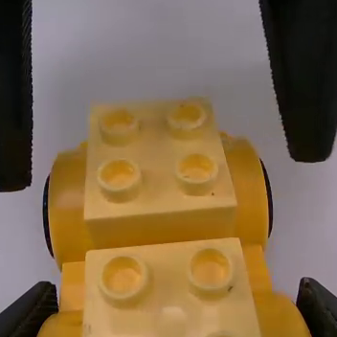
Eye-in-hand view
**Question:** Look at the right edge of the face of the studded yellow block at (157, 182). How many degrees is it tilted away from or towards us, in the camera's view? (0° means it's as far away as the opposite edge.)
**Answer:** towards us by 5°

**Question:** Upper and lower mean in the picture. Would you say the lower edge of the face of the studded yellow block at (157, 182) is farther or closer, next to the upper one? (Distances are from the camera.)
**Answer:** closer

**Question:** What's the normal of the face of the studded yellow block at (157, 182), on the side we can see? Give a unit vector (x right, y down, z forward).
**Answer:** [-0.06, -0.56, -0.83]

